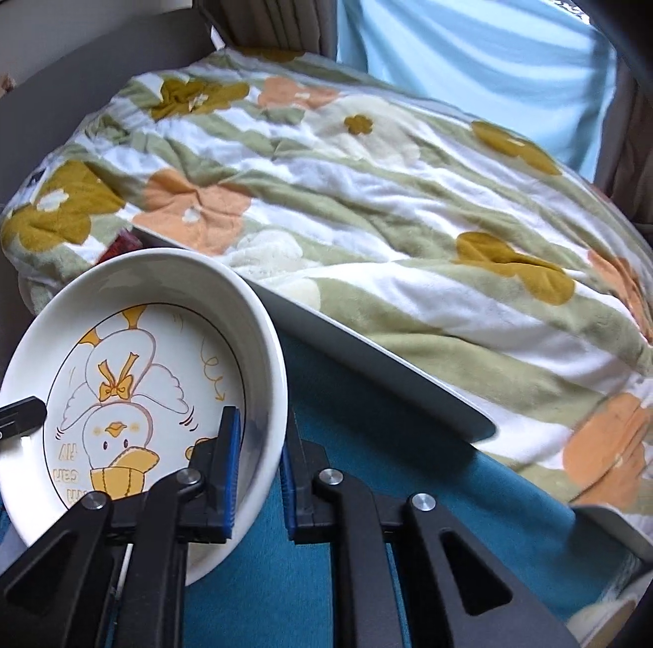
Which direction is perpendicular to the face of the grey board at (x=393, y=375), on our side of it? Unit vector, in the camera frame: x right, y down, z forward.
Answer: [-0.50, 0.58, -0.64]
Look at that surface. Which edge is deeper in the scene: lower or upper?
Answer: Lower.
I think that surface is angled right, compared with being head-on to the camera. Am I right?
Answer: Nope.
